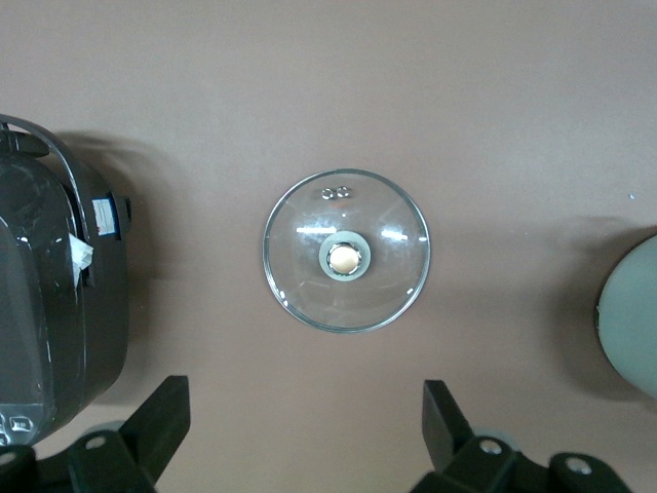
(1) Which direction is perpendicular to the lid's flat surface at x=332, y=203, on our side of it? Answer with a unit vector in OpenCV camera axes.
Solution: [-0.05, 0.14, -0.99]
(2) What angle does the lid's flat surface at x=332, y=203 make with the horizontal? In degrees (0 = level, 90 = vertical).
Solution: 0°
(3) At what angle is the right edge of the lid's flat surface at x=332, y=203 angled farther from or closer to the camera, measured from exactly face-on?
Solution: closer by 2°
